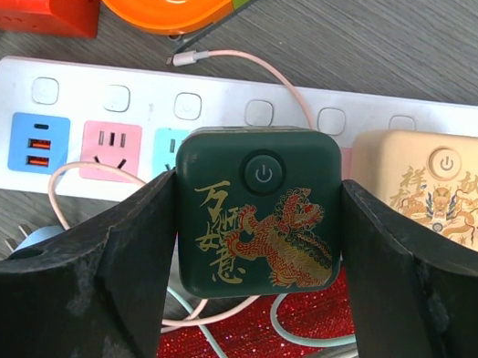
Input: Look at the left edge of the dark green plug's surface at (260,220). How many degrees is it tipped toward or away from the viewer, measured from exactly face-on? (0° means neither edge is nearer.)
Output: 8° toward the viewer
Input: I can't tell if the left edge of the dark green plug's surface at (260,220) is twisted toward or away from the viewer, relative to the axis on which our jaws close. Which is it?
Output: toward the viewer
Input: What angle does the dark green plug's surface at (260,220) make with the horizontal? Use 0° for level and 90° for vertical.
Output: 8°
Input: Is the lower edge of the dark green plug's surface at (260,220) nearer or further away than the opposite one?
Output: further away
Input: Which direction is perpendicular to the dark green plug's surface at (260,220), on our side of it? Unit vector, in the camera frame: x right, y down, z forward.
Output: x=0.07, y=0.14, z=-0.99
